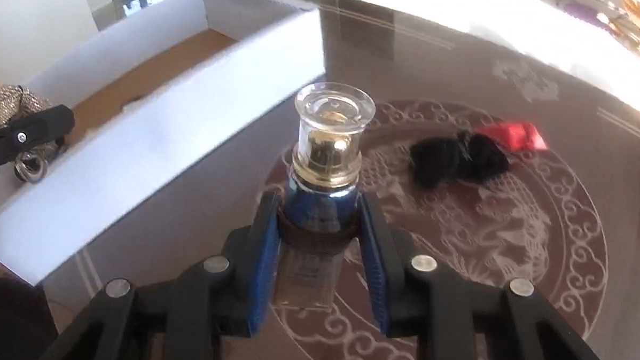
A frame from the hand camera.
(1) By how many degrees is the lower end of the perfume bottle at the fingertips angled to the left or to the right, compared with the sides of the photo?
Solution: 10 degrees to the left
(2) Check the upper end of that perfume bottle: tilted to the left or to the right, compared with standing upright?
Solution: to the right
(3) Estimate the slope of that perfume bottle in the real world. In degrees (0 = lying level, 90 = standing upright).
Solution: 59 degrees
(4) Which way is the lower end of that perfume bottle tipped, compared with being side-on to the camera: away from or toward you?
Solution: away from me
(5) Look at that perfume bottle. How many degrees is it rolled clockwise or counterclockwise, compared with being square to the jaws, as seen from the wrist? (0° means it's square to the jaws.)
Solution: 8 degrees clockwise
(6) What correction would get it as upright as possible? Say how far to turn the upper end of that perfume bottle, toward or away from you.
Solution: turn it 26 degrees toward me
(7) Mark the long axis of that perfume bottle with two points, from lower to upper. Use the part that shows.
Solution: [303, 311] and [343, 84]
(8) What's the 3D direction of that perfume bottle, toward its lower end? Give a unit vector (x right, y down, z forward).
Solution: [-0.14, 0.90, 0.40]
